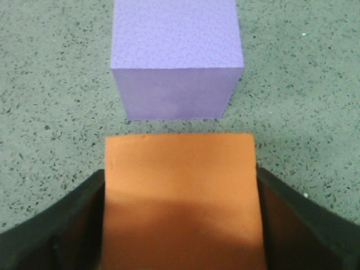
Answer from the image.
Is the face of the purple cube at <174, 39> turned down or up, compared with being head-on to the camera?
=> Up.
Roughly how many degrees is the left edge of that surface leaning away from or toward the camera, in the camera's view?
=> 1 deg toward the camera.
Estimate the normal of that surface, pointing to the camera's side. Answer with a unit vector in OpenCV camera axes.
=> (0.03, -0.35, -0.94)
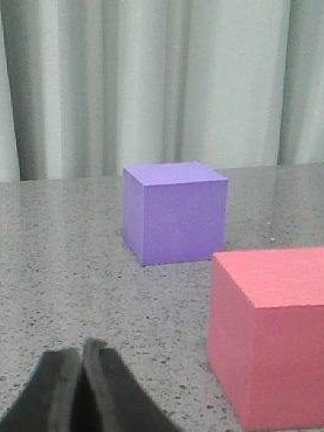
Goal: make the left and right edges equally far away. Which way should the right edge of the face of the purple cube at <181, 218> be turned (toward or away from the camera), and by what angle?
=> Turn it 20 deg toward the camera.
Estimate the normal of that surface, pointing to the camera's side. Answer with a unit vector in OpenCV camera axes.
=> (0.29, 0.30, -0.91)
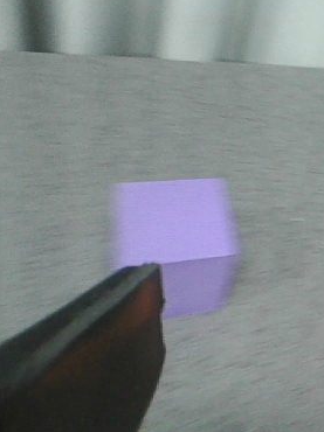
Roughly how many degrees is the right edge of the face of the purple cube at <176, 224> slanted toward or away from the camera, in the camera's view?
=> 2 deg away from the camera.
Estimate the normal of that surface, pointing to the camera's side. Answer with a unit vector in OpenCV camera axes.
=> (0.02, -0.65, -0.76)
